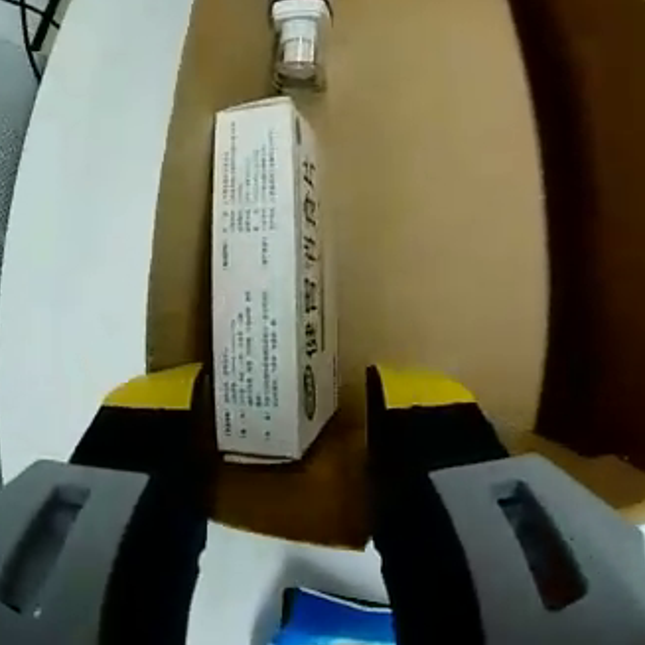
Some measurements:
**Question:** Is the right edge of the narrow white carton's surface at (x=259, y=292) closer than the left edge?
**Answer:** Yes

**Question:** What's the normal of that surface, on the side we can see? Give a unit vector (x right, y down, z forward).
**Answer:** (-0.18, 0.06, -0.98)

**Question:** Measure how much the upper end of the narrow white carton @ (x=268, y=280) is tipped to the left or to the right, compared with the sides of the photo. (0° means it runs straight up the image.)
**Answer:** 0°

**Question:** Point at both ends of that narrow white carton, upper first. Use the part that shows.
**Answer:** (x=269, y=97) and (x=271, y=460)

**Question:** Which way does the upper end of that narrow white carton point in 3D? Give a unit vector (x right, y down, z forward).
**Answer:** (-0.02, -1.00, -0.08)

